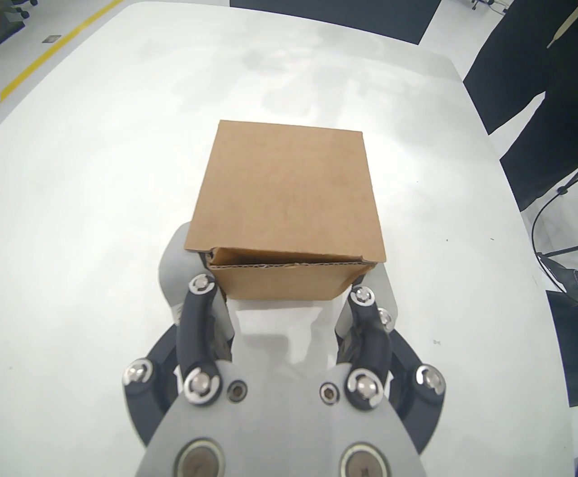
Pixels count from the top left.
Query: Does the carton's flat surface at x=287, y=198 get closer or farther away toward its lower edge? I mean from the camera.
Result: closer
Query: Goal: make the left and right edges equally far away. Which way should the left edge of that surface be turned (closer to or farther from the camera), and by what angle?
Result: turn it farther from the camera by 5°
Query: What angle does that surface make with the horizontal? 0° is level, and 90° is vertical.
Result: 4°
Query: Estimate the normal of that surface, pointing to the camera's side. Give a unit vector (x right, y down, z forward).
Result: [0.08, -0.45, -0.89]
